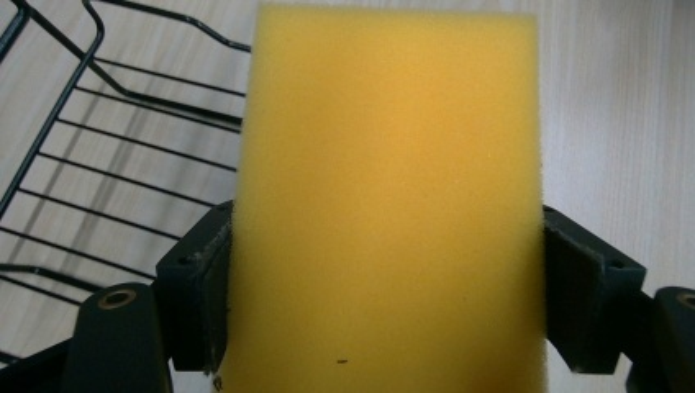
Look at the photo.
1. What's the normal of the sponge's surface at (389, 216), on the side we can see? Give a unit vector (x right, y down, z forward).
(0.01, -0.11, -0.99)
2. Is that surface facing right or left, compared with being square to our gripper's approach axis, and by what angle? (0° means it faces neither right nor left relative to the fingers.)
0°
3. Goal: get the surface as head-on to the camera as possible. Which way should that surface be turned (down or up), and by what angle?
turn it down by 3°
